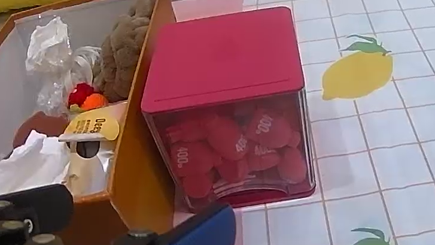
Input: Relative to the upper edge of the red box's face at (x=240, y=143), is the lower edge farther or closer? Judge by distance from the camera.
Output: farther
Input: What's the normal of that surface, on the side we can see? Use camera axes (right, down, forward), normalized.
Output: (-0.03, 0.63, -0.78)
